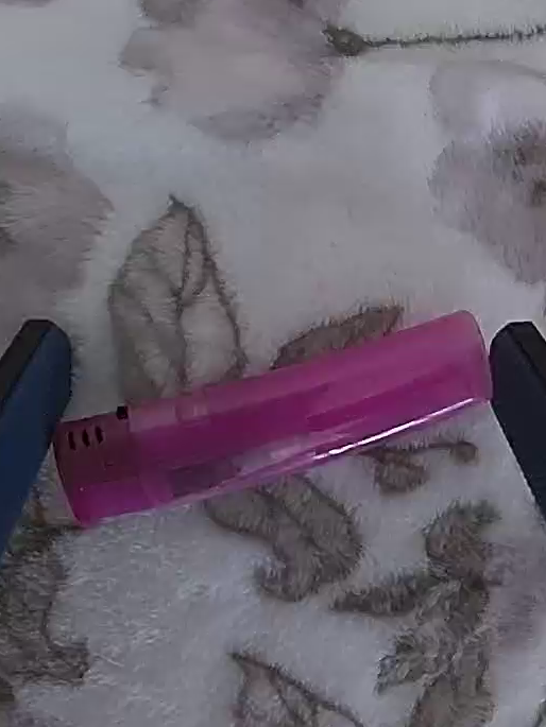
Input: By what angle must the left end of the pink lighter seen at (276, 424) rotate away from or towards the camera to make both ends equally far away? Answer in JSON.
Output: {"turn": "away", "degrees": 7}
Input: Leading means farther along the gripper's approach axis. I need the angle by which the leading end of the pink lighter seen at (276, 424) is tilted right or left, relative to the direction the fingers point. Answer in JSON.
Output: {"direction": "right", "degrees": 74}
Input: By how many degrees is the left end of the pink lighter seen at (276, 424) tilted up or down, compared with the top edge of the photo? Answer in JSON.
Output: {"direction": "down", "degrees": 17}
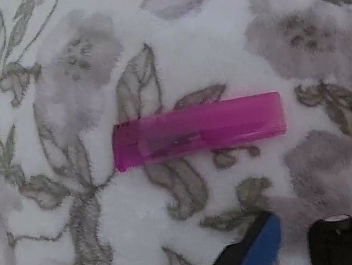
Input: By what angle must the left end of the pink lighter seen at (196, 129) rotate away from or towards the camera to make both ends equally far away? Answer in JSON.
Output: {"turn": "towards", "degrees": 7}
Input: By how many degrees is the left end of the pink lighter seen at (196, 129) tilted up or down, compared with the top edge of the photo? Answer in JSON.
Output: {"direction": "down", "degrees": 11}
